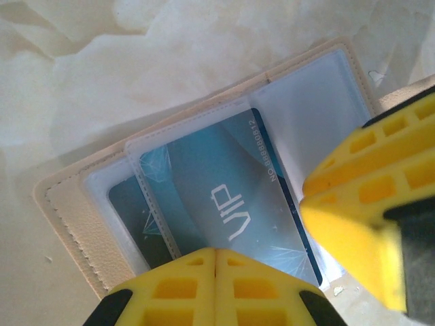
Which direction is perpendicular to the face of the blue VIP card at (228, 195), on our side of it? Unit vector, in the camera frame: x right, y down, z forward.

x=0.42, y=-0.09, z=-0.90

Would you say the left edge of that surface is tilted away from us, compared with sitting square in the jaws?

No

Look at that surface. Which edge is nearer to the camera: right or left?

The left edge

